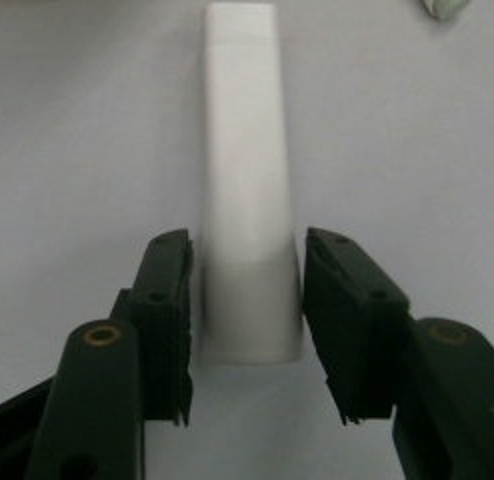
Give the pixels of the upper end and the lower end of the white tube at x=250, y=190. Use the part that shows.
x=244, y=2 and x=255, y=363
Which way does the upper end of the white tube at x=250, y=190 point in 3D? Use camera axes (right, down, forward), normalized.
x=-0.03, y=-0.99, z=0.16
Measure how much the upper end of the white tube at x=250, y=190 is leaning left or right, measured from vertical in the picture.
2 degrees left
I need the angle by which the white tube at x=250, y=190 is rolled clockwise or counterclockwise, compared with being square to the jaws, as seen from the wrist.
1 degree counterclockwise
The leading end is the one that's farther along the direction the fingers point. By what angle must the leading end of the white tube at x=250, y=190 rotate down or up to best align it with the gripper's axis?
turn it 63 degrees down
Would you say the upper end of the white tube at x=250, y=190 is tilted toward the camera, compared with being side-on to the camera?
no
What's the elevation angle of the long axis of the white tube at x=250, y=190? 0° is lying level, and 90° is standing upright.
1 degree
